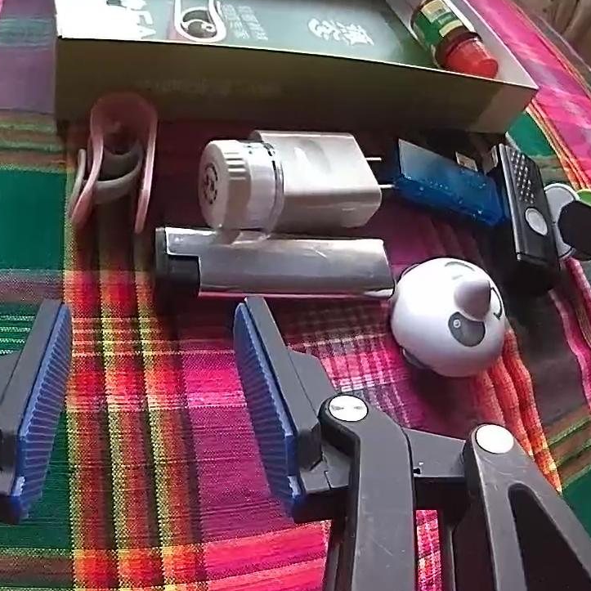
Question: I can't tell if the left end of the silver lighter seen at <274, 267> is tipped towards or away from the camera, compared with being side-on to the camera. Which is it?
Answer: towards

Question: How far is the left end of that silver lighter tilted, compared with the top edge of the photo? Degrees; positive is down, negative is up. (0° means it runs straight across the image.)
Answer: -1

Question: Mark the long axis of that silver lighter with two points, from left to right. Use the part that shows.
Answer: <153, 263> and <395, 268>

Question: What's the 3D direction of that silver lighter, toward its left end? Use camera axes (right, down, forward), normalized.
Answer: (-0.90, 0.00, -0.44)

